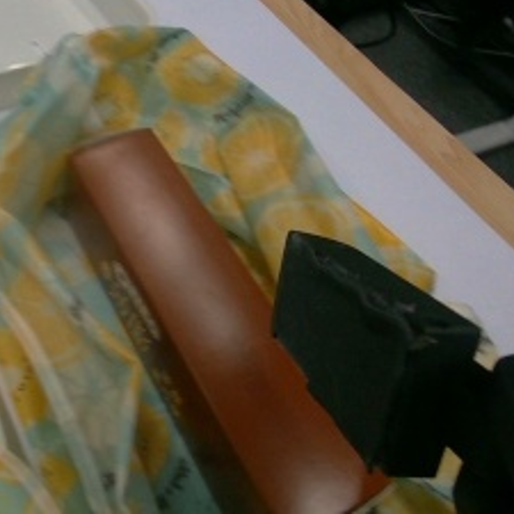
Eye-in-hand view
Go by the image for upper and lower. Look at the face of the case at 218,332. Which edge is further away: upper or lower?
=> Upper
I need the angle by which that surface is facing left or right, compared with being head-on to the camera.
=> Right by 20°
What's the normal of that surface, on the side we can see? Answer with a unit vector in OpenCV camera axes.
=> x=0.37, y=-0.47, z=-0.80
